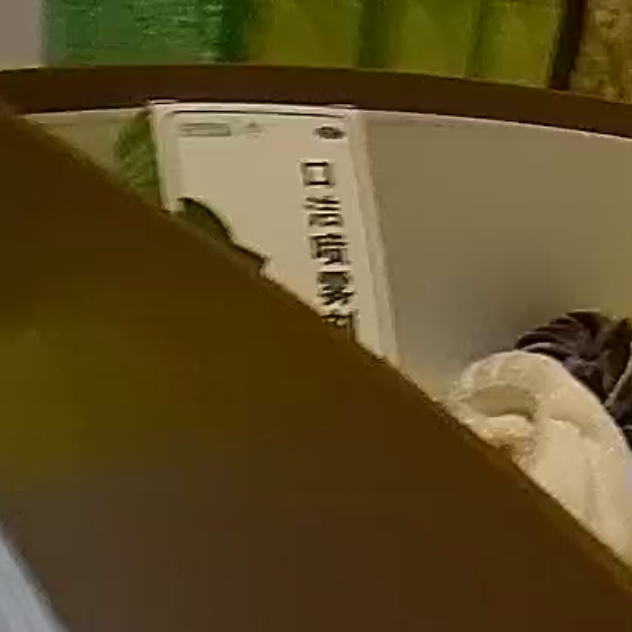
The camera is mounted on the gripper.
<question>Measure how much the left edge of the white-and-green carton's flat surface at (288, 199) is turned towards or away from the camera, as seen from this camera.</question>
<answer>26 degrees towards the camera</answer>
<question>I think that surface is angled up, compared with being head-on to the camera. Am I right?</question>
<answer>yes</answer>
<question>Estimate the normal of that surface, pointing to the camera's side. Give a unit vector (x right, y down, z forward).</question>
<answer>[0.44, -0.17, -0.88]</answer>
